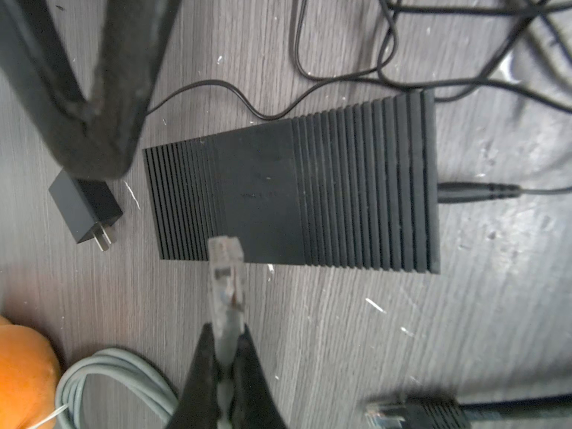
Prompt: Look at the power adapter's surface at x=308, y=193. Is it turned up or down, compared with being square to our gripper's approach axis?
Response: up

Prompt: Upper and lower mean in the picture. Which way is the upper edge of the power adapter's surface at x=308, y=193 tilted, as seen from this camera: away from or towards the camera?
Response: towards

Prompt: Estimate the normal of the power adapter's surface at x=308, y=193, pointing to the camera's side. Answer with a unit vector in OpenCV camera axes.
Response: x=-0.21, y=0.22, z=-0.95

